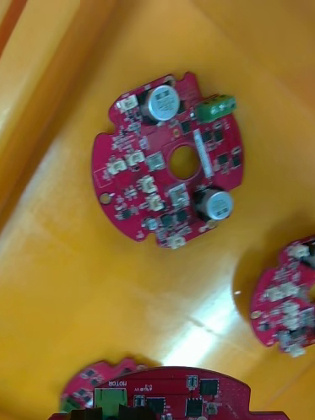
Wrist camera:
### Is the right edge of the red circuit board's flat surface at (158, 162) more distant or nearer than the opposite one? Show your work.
Normal (right, down, forward): [0.34, 0.18, -0.92]
Result: More distant.

